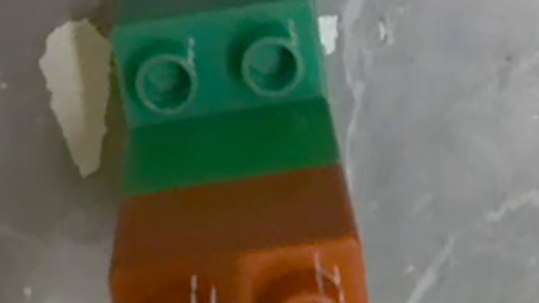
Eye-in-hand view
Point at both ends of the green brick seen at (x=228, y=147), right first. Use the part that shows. (x=336, y=130) and (x=119, y=165)
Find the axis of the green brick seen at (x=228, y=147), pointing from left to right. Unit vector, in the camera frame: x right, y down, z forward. [0.98, -0.15, 0.13]
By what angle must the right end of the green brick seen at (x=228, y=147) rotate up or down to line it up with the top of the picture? Turn it 9° down.
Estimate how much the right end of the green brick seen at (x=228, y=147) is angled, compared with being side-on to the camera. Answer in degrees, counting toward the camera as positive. -5
